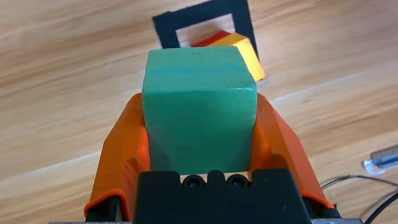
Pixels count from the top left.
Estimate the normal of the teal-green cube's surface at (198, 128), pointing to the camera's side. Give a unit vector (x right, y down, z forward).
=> (0.09, 0.49, -0.87)
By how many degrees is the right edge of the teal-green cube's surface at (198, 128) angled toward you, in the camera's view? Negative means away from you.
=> -6
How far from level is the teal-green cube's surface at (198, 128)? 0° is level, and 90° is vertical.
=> 10°.
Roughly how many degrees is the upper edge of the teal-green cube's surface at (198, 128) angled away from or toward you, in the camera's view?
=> 33° toward me.
